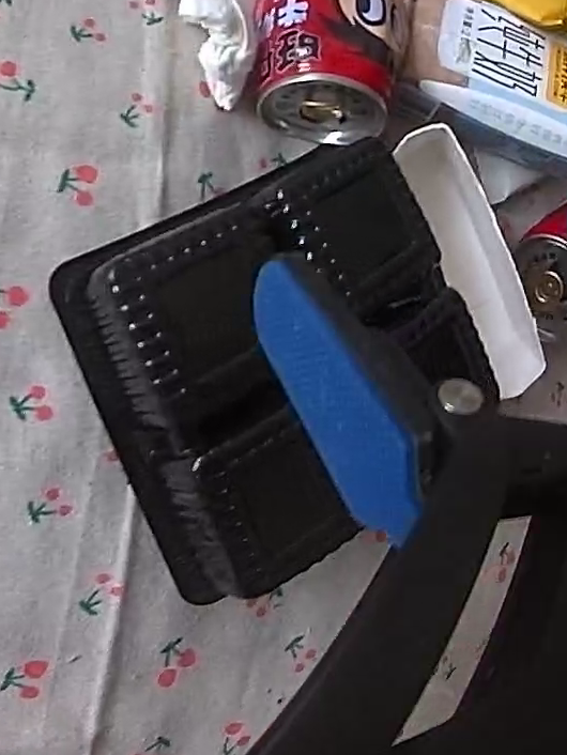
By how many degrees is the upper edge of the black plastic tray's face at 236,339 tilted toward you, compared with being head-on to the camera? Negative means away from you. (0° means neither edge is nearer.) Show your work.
Normal (right, down, forward): x=0.49, y=-0.02, z=-0.87
Result: -5
